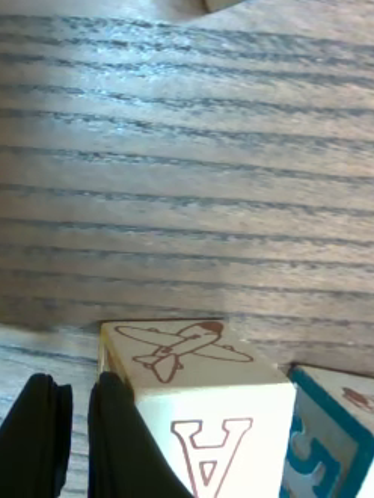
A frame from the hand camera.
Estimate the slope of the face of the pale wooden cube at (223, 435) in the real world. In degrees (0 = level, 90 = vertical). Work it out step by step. Normal (right, down, forward): x=0.42, y=0.13, z=-0.90
Up: x=0.35, y=0.28, z=-0.89
Result: 9 degrees
